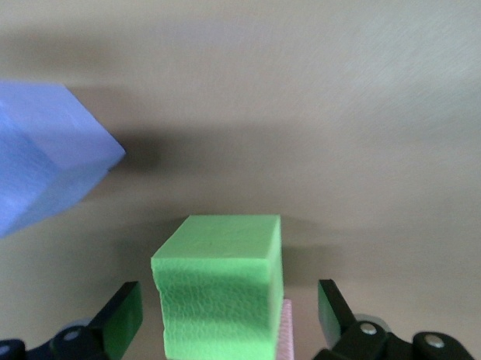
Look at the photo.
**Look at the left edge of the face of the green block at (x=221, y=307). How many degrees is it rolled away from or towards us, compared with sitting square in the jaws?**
8 deg away

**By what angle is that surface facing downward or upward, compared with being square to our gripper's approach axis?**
3 deg down

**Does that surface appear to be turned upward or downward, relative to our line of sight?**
Down

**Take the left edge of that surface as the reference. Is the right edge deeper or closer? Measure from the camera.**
Closer

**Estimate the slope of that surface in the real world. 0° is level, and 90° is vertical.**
3 deg

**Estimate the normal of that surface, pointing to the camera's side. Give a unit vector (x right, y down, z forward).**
x=-0.16, y=0.19, z=-0.97

